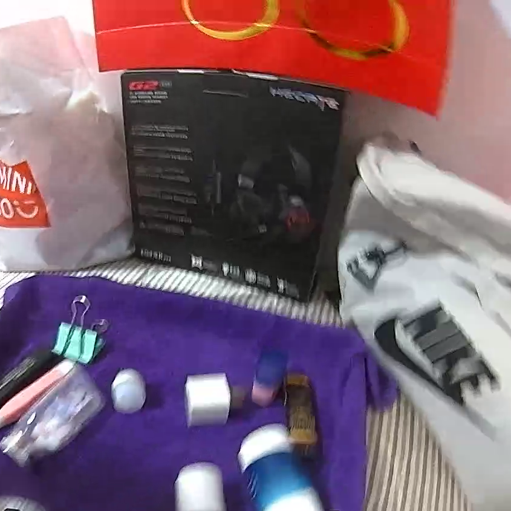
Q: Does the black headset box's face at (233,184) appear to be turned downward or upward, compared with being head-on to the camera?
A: downward
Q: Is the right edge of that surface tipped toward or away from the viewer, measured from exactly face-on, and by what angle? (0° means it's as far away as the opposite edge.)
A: 19° toward the viewer
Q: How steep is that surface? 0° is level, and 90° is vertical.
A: 89°
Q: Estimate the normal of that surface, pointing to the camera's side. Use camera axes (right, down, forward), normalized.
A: x=-0.28, y=0.45, z=-0.85
